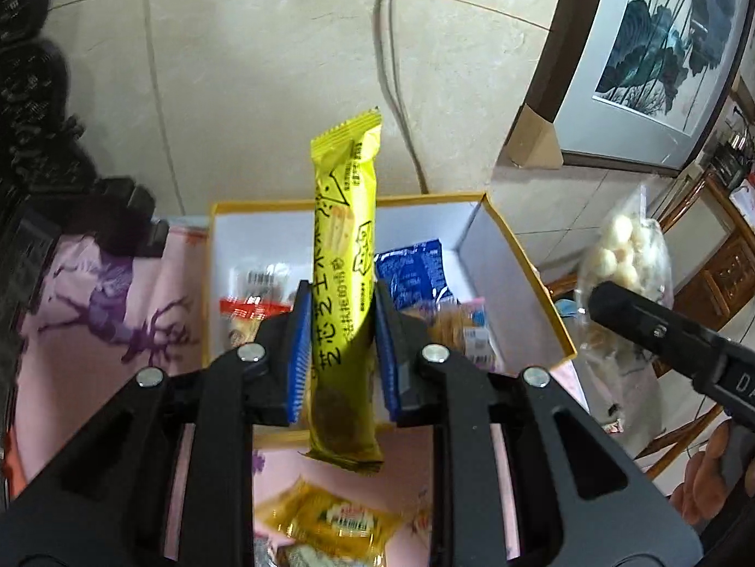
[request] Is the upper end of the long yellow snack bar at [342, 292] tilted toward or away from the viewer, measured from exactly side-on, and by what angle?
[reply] 1 degree away.
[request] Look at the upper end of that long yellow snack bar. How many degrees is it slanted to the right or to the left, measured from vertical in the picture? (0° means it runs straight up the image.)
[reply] 0 degrees.
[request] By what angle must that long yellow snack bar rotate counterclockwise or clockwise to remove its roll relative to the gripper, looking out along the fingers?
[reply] 0 degrees.
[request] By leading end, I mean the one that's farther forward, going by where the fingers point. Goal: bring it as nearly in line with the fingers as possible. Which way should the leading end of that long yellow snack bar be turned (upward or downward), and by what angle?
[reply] Turn it 59 degrees down.
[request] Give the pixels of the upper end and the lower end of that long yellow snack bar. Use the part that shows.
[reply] [343, 109] and [341, 472]
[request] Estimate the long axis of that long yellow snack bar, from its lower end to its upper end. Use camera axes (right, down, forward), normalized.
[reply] [-0.01, -1.00, 0.04]
